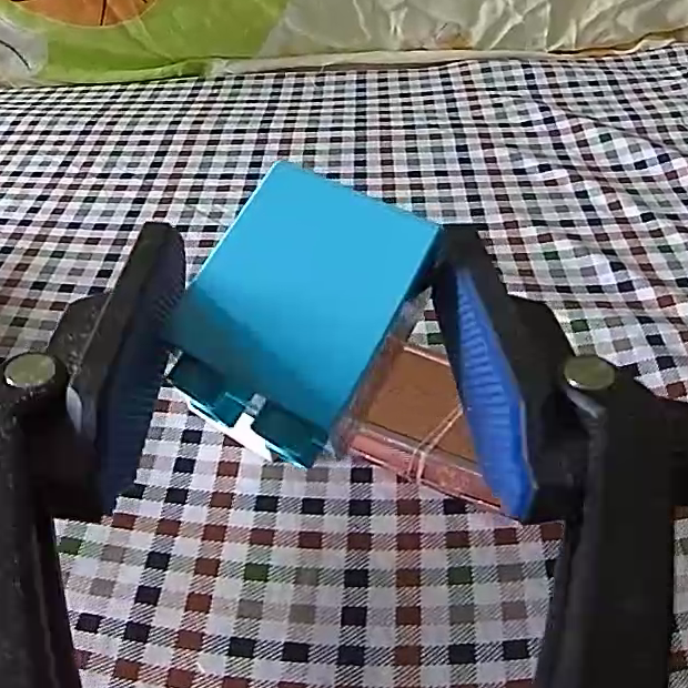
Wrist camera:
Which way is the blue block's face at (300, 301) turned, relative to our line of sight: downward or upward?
Up.

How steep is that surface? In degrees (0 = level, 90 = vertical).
27°.

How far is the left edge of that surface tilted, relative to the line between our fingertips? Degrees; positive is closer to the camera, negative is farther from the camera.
-5

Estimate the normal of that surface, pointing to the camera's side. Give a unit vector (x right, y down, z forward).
x=-0.03, y=-0.30, z=-0.95

